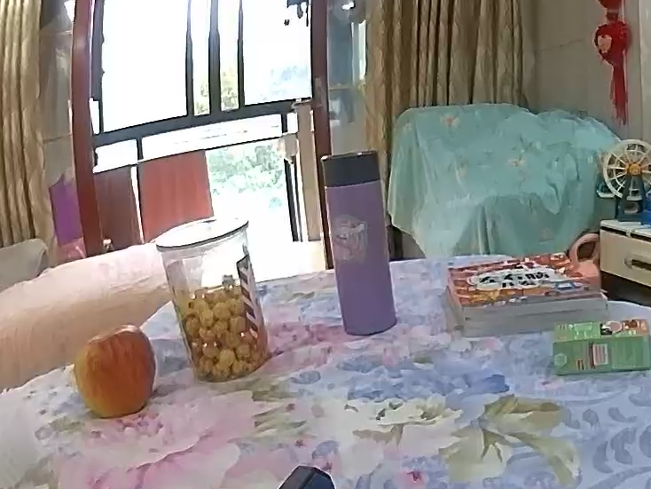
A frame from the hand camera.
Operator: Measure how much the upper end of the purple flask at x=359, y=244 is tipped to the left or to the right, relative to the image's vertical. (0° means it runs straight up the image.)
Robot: Left by 6 degrees.
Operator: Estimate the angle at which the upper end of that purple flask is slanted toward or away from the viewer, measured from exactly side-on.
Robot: Toward by 7 degrees.
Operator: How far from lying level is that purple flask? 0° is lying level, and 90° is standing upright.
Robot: 86 degrees.
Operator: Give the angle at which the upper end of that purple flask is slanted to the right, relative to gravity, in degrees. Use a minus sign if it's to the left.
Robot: 1
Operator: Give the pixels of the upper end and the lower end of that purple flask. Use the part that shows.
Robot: x=351, y=152 and x=371, y=335
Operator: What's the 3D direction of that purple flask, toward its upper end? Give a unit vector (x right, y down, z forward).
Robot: x=-0.13, y=-0.98, z=-0.12
